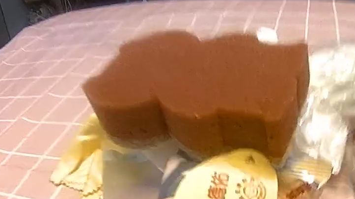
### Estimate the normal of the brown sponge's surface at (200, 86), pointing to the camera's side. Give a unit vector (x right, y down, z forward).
(-0.25, -0.77, -0.59)

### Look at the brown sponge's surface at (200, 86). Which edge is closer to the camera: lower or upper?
lower

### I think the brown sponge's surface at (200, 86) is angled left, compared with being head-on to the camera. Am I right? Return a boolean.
true

